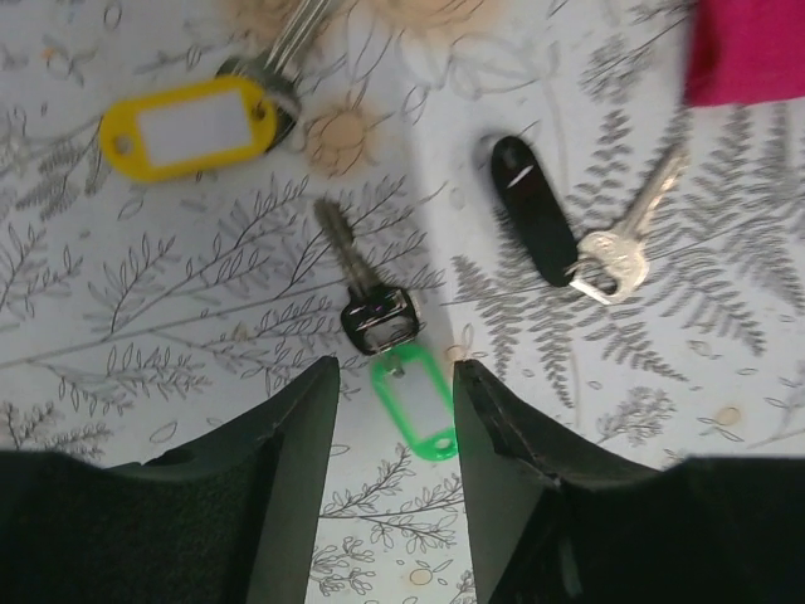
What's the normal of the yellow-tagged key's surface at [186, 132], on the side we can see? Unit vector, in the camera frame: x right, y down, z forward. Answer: [0.04, 0.27, -0.96]
